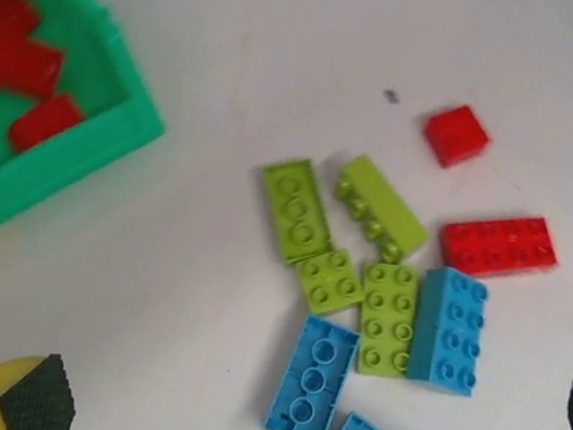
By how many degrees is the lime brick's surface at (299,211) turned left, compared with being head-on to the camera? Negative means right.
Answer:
-3
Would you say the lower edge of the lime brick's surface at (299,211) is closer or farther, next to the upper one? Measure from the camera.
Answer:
closer
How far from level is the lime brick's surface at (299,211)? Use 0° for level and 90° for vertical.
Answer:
0°
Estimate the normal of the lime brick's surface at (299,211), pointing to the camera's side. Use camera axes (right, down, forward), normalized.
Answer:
[0.03, -0.34, -0.94]
